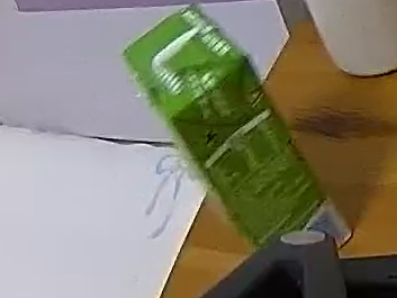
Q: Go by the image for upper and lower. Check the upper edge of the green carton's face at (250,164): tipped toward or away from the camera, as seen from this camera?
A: Toward the camera.
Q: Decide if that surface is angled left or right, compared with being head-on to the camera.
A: Right.
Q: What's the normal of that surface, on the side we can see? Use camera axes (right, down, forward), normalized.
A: x=0.36, y=0.42, z=-0.83
